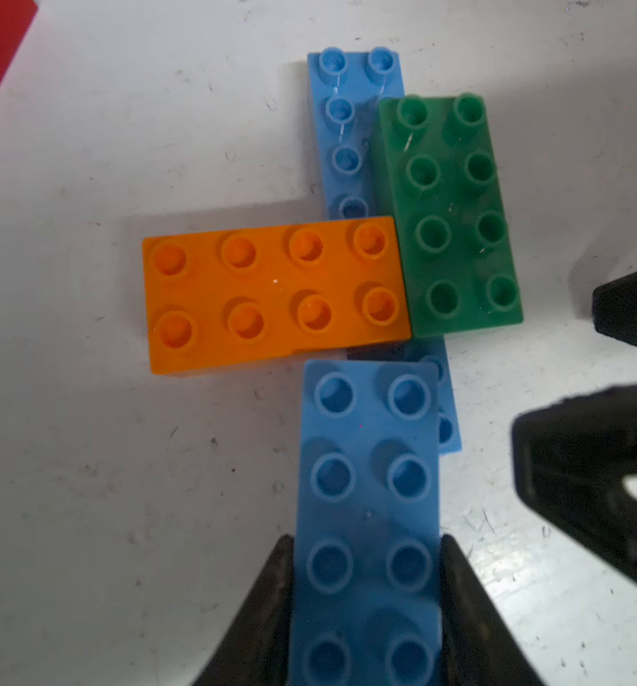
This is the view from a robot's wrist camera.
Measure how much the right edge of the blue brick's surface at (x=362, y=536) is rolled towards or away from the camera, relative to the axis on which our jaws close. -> 4° away
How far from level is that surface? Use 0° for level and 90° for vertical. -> 6°
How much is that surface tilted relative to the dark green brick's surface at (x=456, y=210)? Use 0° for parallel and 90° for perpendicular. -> 6°
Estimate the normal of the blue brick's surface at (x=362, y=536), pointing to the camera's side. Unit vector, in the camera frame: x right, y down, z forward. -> (-0.05, -0.20, -0.98)
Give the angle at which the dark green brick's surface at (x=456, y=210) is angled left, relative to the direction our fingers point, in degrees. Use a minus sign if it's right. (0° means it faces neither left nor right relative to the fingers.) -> -11
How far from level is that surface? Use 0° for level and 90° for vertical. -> 1°
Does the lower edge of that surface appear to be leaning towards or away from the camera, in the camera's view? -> towards
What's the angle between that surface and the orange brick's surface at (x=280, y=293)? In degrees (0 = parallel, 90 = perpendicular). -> 3°
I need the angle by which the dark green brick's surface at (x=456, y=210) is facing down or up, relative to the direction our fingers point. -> 36° up
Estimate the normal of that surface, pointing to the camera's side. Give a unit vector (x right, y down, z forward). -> (0.03, -0.13, -0.99)
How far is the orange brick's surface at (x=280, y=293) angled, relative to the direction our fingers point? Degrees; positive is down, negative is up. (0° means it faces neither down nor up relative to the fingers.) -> -33
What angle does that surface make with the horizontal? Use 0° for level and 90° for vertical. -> 2°
